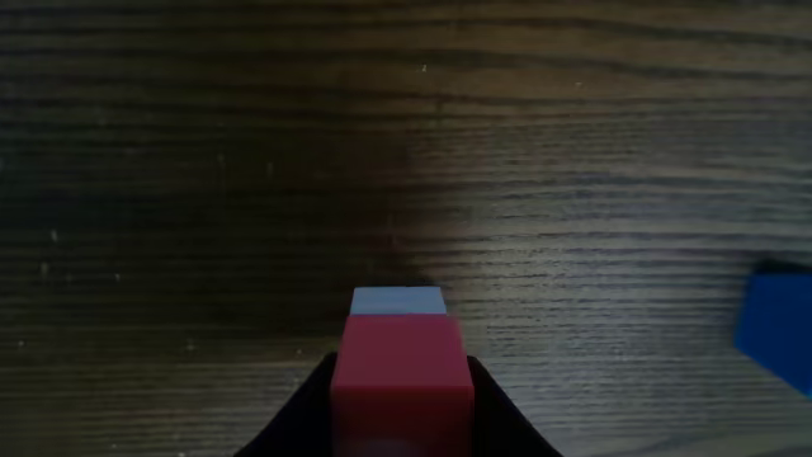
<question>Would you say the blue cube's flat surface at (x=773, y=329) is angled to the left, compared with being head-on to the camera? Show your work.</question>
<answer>Normal (right, down, forward): [-1.00, -0.03, -0.05]
Result: yes</answer>
